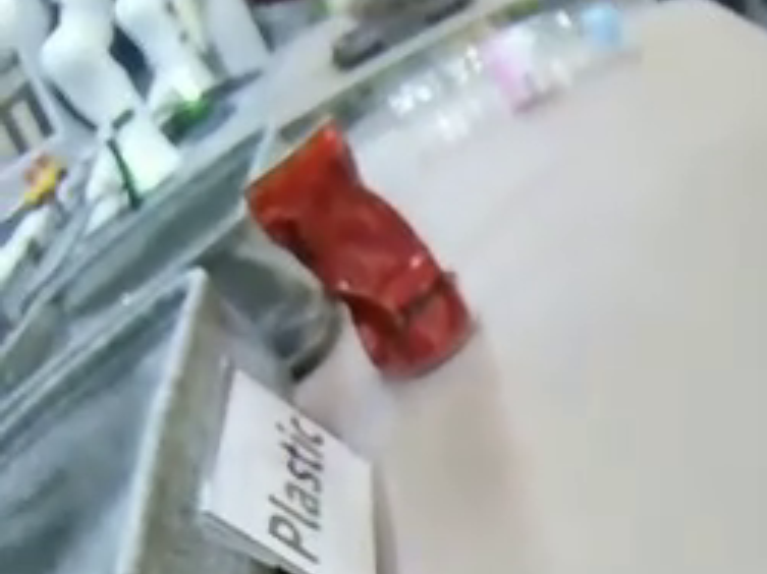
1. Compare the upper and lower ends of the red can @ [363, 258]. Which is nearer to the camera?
upper
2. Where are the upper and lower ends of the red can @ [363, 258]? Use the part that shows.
[278, 157] and [450, 358]
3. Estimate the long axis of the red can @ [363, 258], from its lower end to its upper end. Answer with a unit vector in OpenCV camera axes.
x=-0.64, y=-0.71, z=-0.29
